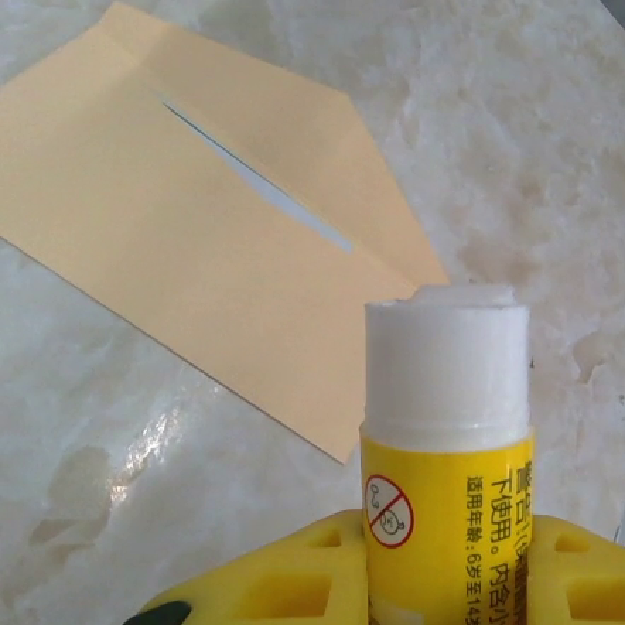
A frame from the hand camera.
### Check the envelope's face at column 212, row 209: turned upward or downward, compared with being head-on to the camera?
up

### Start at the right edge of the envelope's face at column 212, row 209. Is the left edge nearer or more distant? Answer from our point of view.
nearer

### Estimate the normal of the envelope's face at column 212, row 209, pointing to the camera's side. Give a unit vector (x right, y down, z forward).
(0.34, -0.30, -0.89)

